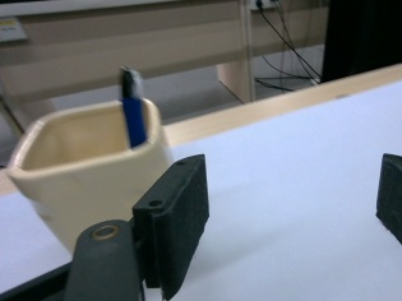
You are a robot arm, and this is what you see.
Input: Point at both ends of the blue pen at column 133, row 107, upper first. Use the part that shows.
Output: column 127, row 67 and column 138, row 146
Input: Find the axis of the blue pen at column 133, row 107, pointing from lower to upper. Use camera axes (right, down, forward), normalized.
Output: (0.00, -0.85, -0.52)
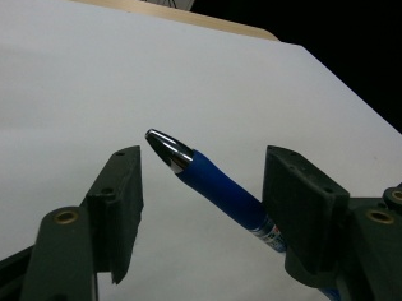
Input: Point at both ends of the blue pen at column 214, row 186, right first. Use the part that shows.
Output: column 288, row 246 and column 147, row 131
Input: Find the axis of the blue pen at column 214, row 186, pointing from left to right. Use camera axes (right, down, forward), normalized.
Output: (0.71, 0.61, 0.36)
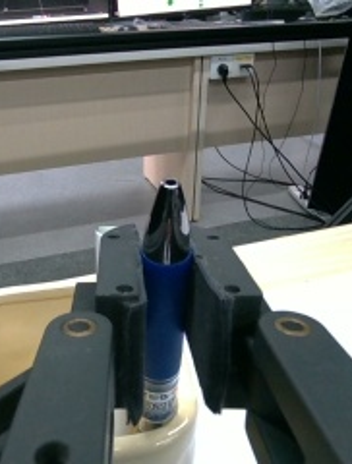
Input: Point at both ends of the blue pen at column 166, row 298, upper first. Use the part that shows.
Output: column 173, row 180 and column 159, row 424
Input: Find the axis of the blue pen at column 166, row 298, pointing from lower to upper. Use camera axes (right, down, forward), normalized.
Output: (0.06, -0.98, -0.18)
